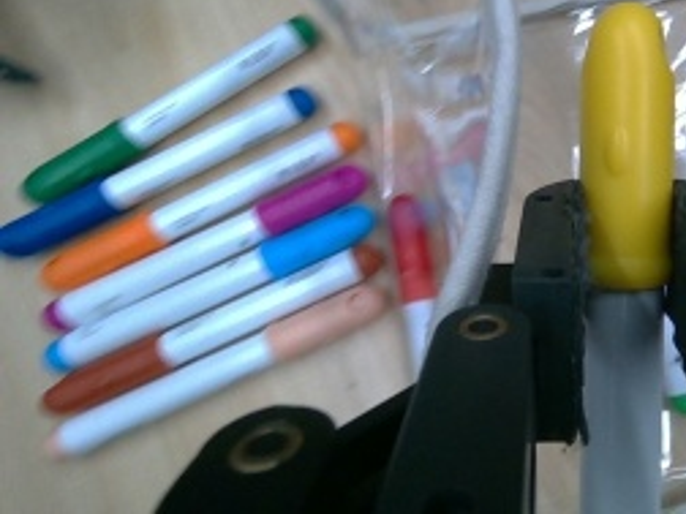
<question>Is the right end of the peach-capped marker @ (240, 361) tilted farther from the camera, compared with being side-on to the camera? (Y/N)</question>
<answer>N</answer>
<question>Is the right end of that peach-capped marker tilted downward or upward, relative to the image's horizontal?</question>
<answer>Upward.</answer>
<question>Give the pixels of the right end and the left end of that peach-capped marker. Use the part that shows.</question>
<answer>(383, 294) and (47, 451)</answer>
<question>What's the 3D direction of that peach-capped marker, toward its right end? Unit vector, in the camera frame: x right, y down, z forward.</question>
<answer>(0.89, -0.41, -0.21)</answer>
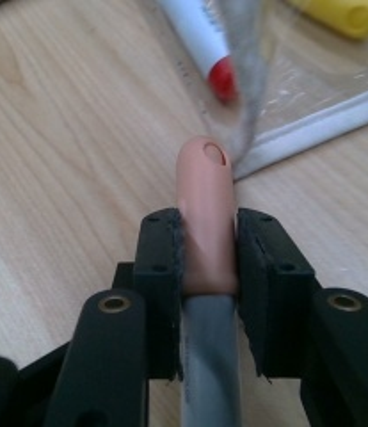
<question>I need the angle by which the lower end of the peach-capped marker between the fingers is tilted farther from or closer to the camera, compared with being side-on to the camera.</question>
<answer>30° closer to the camera.</answer>
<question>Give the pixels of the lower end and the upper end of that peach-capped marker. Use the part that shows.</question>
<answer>(215, 295) and (198, 137)</answer>
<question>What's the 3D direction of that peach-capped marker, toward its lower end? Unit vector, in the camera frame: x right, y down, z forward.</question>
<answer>(0.06, 0.87, -0.49)</answer>
